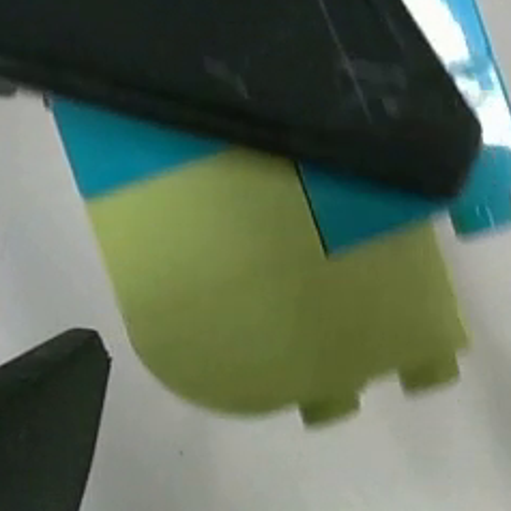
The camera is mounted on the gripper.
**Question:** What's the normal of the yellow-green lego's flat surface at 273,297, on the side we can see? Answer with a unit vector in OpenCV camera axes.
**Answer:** x=-0.15, y=0.09, z=-0.98

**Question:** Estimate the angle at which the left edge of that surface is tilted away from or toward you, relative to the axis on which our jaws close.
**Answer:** away by 2 degrees

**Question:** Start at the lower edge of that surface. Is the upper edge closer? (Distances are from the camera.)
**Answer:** yep

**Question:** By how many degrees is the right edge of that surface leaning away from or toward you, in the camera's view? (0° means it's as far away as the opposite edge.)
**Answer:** toward by 8 degrees

